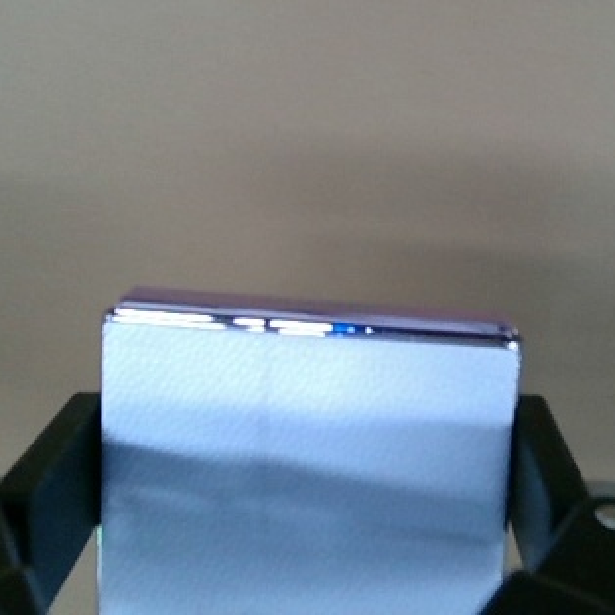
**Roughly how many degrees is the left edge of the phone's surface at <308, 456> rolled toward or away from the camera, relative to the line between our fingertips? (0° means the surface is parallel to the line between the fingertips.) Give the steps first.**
Normal (right, down, forward): x=-0.09, y=0.30, z=-0.95
Line between the fingertips: x=1.00, y=-0.01, z=-0.07
Result: away by 2°

